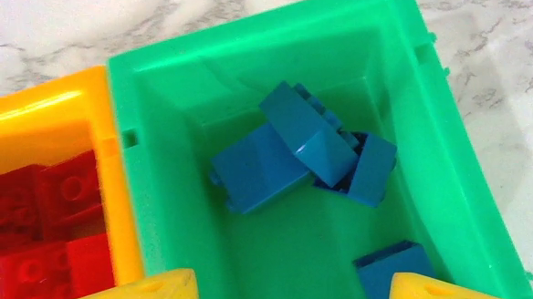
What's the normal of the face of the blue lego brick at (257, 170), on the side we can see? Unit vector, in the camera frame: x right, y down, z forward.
[-0.19, -0.17, -0.97]
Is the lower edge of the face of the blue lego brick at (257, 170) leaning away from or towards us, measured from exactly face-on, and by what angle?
7 degrees towards us
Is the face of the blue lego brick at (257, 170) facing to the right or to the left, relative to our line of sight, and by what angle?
12 degrees to the left
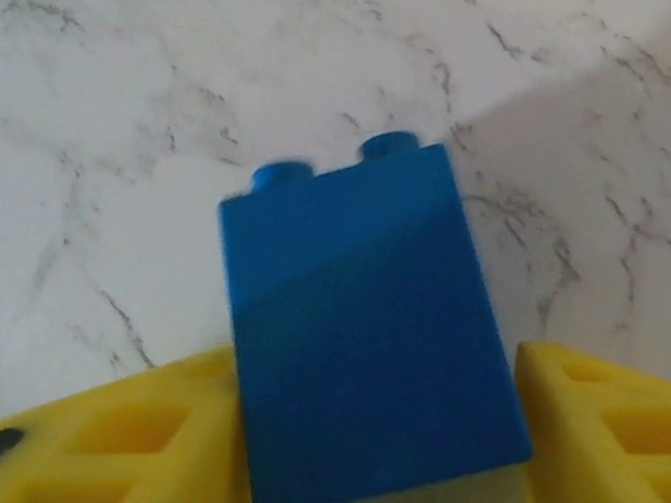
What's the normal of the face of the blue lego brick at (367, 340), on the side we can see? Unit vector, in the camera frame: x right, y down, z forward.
[-0.13, -0.16, -0.98]
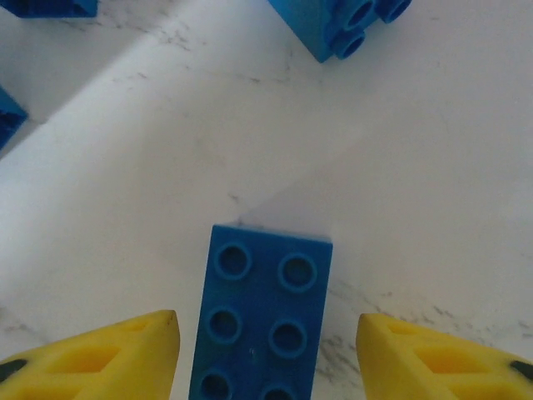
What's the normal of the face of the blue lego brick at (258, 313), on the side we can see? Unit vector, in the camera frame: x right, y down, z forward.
[-0.09, -0.02, -1.00]
